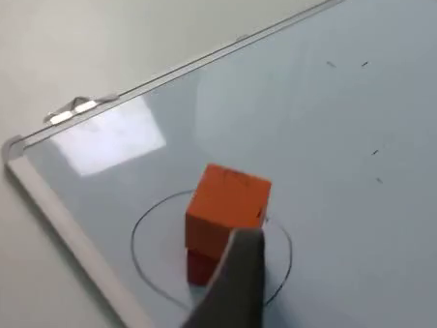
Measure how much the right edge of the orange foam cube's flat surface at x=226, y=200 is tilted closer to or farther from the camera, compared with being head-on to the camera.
5° farther
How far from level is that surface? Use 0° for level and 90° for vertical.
1°
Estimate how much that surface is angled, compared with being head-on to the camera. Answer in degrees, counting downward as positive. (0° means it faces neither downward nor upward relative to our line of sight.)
-35
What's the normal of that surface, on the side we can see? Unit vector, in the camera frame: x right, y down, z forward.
(0.06, -0.62, -0.78)
